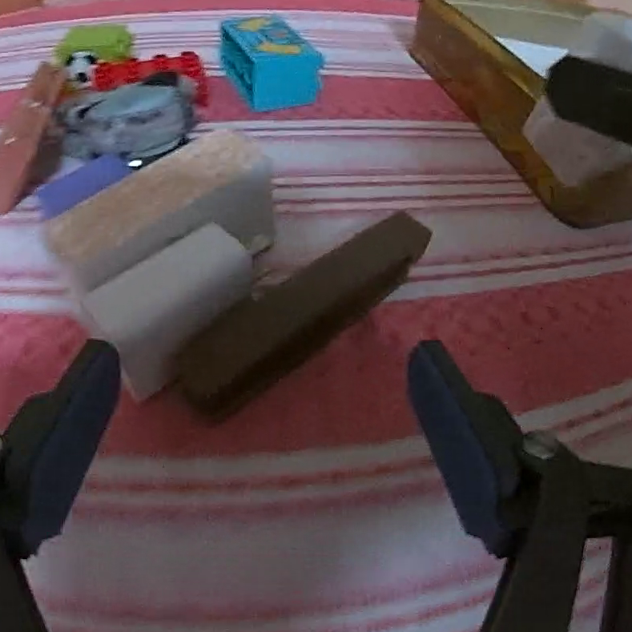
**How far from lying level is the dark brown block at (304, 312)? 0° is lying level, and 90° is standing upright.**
3 degrees

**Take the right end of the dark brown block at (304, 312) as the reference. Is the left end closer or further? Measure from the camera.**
closer

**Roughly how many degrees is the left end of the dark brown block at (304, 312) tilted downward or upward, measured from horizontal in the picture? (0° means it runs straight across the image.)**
down by 37 degrees

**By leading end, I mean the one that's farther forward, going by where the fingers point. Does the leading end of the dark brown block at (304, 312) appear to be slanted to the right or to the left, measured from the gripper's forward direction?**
right

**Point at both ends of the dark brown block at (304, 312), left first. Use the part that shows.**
(183, 401) and (422, 219)

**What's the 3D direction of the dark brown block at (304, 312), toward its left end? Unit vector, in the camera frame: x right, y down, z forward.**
(-0.71, 0.56, -0.42)

